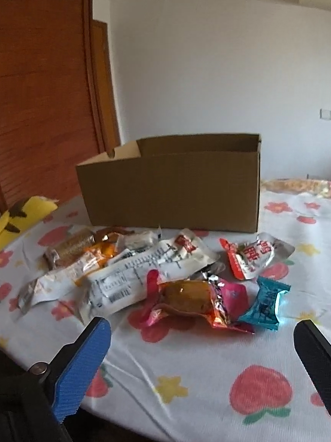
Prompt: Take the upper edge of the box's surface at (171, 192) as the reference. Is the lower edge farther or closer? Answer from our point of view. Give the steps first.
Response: Normal (right, down, forward): x=-0.34, y=0.50, z=-0.79
Result: farther

